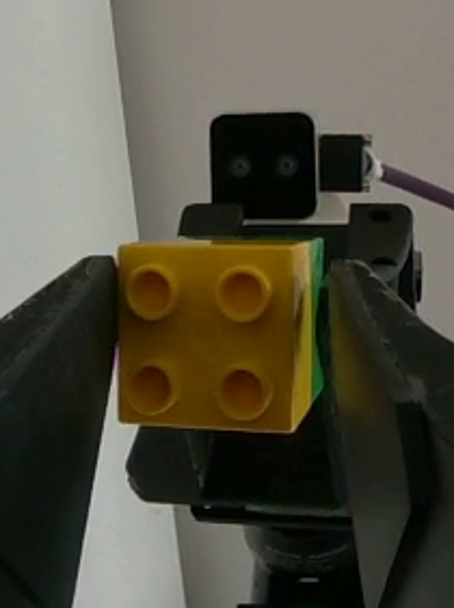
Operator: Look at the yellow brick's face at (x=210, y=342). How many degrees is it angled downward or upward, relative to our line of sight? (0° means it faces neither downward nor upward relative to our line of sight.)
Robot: 11° down
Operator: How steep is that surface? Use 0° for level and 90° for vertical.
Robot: 86°
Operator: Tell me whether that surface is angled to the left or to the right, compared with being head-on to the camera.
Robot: left
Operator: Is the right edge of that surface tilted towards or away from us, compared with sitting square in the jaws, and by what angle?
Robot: 5° towards
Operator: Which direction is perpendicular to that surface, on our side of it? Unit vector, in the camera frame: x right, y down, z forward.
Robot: x=-0.14, y=0.14, z=-0.98
